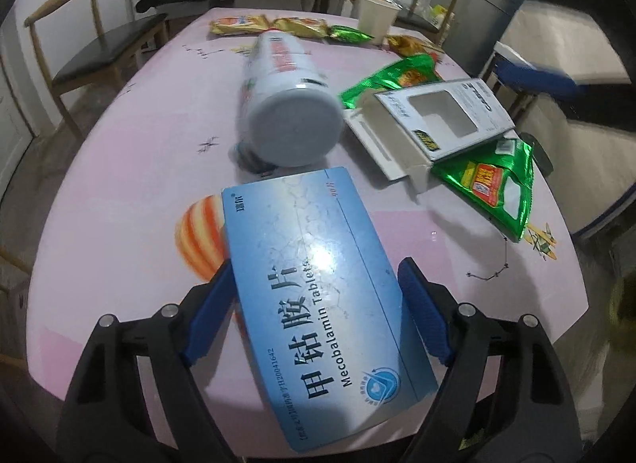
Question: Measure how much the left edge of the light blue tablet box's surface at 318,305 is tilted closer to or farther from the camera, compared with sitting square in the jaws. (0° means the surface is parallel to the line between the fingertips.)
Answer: closer by 5°

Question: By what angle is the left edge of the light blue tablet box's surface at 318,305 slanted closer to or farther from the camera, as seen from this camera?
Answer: closer by 6°

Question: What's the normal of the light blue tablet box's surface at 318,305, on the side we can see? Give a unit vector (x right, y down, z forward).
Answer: x=0.10, y=-0.42, z=-0.90

